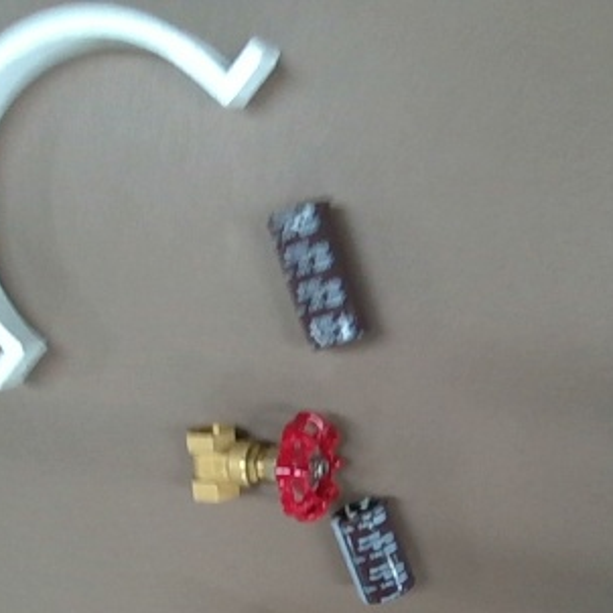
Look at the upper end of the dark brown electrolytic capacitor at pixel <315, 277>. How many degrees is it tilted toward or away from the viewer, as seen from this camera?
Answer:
0 degrees
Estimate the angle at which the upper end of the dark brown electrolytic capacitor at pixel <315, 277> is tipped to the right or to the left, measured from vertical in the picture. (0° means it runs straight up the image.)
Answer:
left by 15 degrees
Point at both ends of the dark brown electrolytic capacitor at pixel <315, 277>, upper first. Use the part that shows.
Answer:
<296, 204> and <334, 346>
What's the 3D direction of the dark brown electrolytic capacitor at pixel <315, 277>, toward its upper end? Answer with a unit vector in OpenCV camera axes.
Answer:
x=-0.26, y=-0.96, z=-0.03
